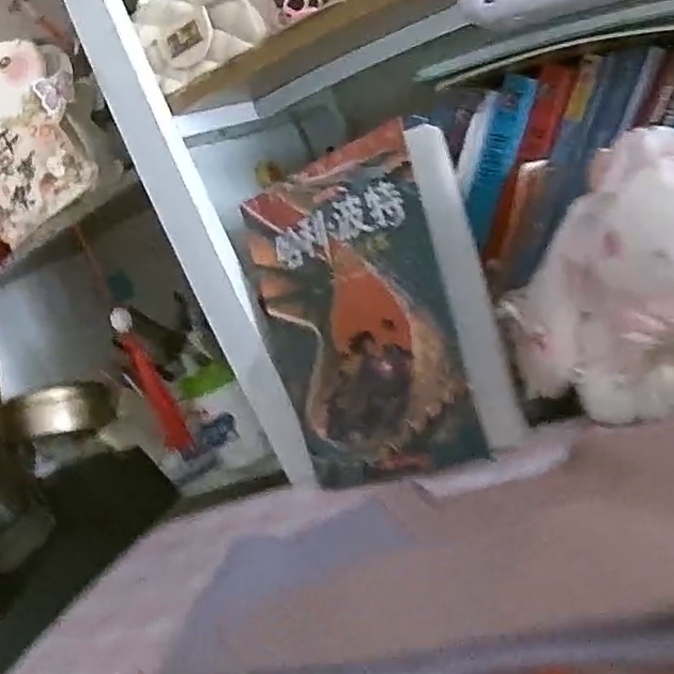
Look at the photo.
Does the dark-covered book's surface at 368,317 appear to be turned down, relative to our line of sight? yep
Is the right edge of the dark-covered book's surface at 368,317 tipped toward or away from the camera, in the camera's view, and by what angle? toward by 41°
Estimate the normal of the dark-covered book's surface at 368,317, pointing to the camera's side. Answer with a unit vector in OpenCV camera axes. (-0.67, 0.16, -0.72)
